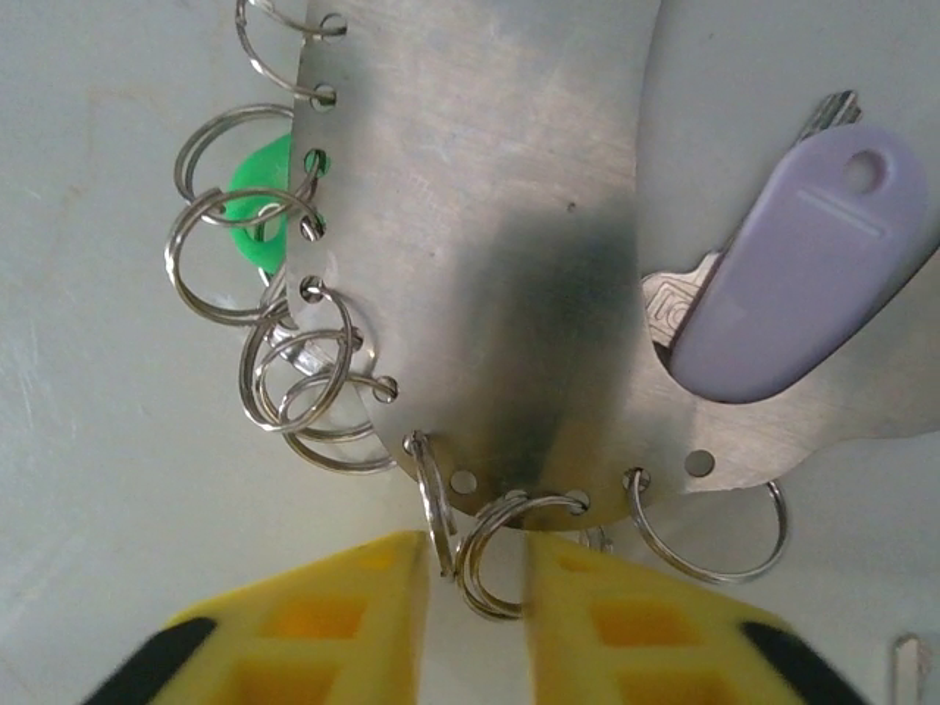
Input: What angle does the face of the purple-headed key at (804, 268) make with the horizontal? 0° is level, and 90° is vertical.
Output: 1°
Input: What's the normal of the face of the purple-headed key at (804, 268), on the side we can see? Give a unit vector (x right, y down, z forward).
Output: x=-0.18, y=0.11, z=-0.98
